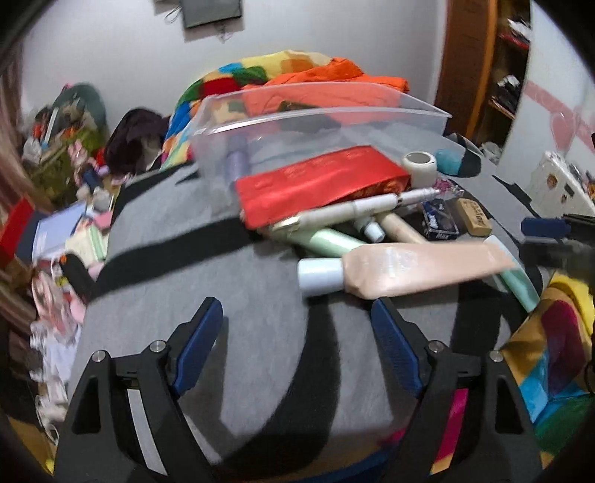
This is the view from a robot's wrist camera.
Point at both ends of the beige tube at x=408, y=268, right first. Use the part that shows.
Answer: x=515, y=254 and x=298, y=276
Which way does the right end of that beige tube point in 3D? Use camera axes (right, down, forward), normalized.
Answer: [0.99, -0.06, -0.12]
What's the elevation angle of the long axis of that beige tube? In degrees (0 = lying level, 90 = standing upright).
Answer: 5 deg
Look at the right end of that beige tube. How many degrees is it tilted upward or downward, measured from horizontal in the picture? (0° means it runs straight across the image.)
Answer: 6 deg upward
